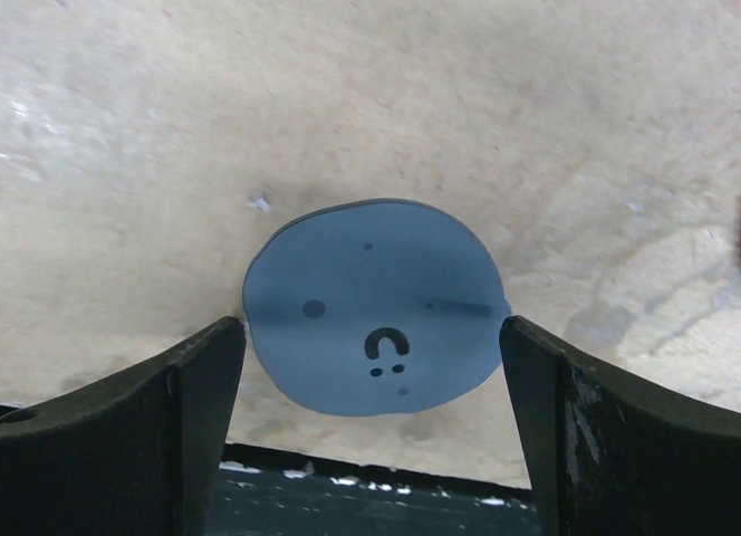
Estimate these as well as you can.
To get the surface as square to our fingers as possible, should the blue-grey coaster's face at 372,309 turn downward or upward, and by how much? Turn it downward by 21°
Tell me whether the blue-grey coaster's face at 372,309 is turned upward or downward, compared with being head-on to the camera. Downward
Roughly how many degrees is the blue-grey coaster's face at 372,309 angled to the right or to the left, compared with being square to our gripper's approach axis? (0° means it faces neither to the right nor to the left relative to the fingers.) To the right by 7°
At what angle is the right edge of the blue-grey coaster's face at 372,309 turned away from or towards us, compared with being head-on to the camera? Away from us by 7°
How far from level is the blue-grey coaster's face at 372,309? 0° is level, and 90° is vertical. 1°
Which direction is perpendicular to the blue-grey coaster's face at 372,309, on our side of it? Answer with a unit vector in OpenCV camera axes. x=0.10, y=0.48, z=-0.87
